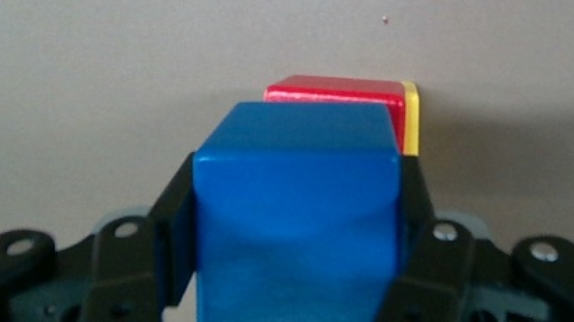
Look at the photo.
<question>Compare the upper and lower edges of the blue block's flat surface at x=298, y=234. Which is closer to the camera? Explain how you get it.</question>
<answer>Normal (right, down, forward): [-0.13, 0.28, -0.95]
Result: the upper edge</answer>
